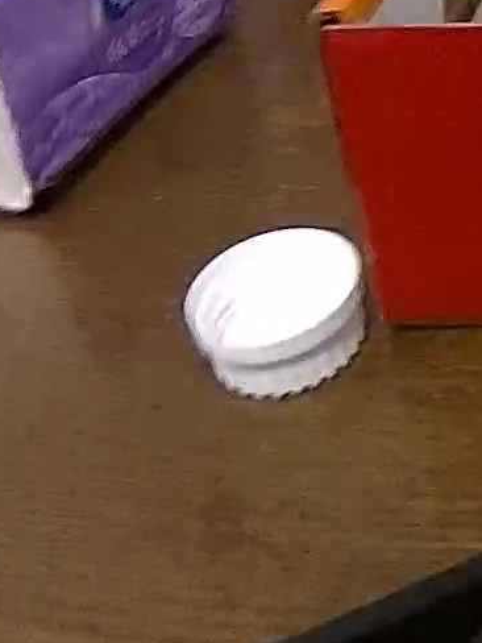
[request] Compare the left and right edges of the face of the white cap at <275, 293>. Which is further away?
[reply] left
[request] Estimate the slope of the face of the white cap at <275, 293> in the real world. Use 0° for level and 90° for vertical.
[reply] 4°
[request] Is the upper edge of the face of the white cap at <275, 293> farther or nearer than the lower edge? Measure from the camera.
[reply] farther
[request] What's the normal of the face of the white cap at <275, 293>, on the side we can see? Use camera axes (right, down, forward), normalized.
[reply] [-0.31, -0.72, -0.62]
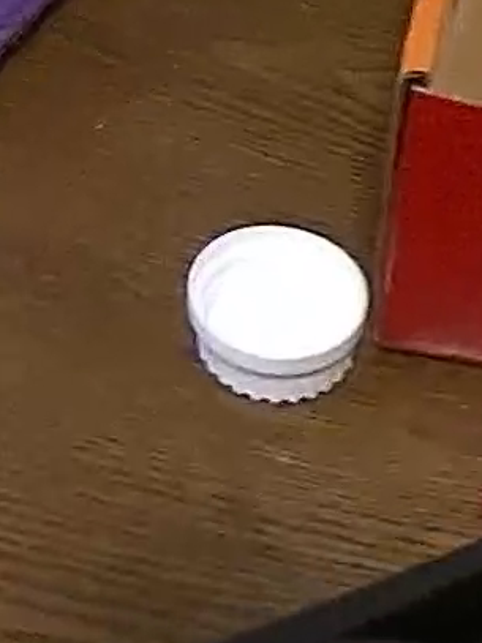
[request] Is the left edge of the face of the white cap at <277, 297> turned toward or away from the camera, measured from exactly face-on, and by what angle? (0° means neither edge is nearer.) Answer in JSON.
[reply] {"direction": "toward", "degrees": 2}
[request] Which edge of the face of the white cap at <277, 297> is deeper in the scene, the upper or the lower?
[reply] upper
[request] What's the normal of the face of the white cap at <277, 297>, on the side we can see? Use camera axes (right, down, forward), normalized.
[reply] [0.00, -0.66, -0.75]
